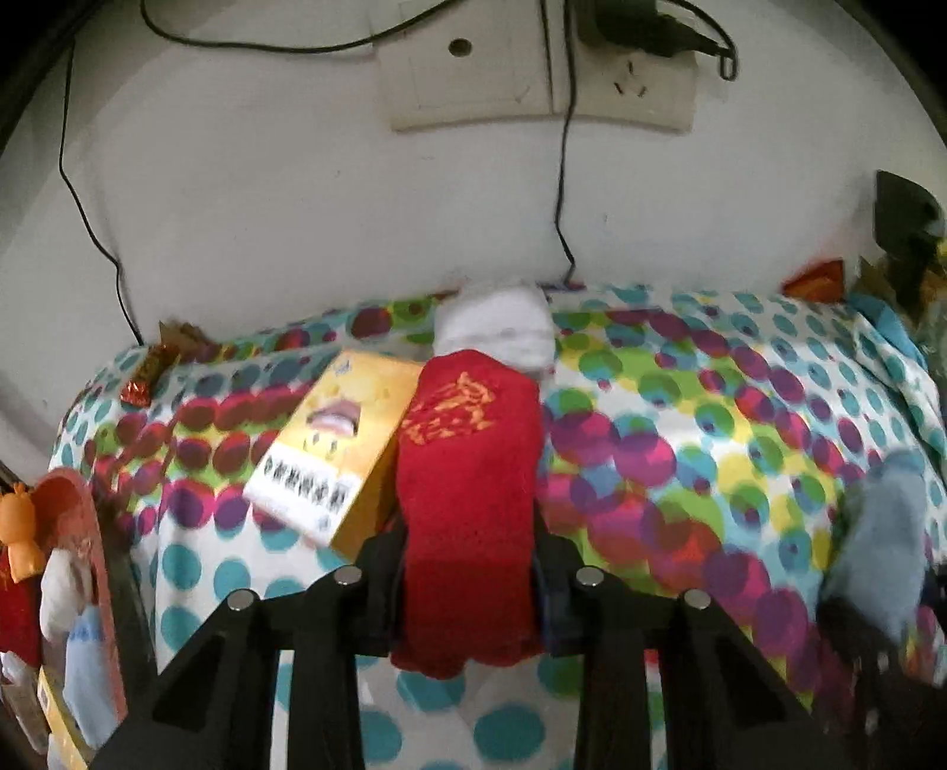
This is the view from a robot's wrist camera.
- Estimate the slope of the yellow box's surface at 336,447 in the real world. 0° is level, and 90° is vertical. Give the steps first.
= Normal (right, down, forward): x=-0.10, y=-0.67, z=-0.74
Up: x=-0.10, y=-0.66, z=-0.75
Result: 1 degree
